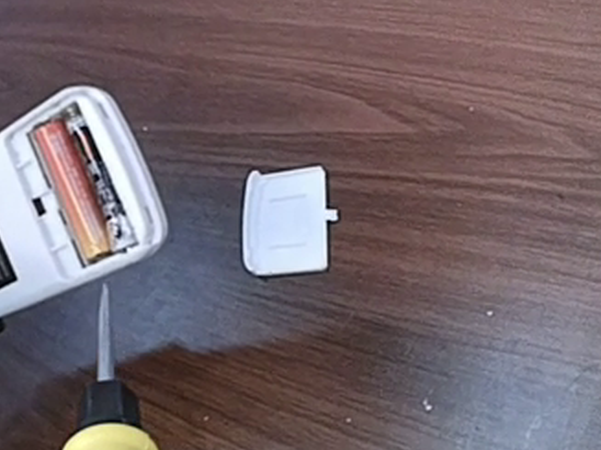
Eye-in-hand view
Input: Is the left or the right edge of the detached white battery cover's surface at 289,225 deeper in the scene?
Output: The left edge.
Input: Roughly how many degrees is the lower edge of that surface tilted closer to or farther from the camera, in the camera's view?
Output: Closer to the camera by 27 degrees.
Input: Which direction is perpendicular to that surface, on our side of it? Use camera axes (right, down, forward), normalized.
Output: x=-0.23, y=-0.43, z=-0.87
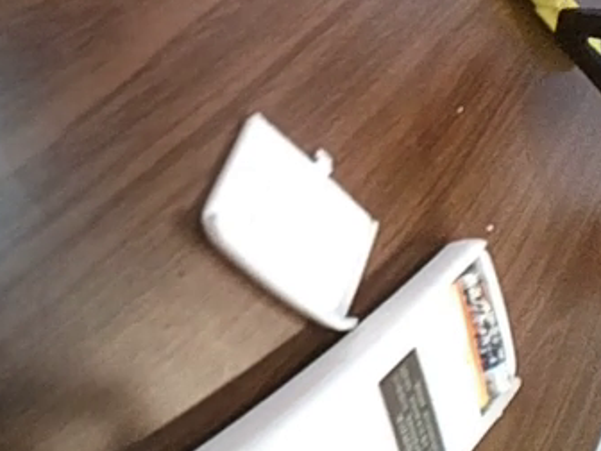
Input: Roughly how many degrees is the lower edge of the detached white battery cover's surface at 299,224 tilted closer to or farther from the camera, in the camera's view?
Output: Closer to the camera by 9 degrees.
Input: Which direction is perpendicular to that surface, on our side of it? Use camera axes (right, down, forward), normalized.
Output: x=0.68, y=-0.12, z=-0.72
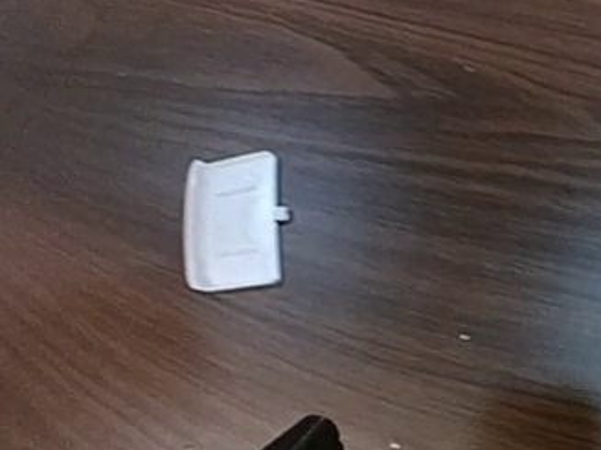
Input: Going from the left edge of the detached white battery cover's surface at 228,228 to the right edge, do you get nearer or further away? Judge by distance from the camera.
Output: Nearer.
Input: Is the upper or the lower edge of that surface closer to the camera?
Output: The lower edge.
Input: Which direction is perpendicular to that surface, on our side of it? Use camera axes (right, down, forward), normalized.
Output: x=-0.43, y=-0.24, z=-0.87
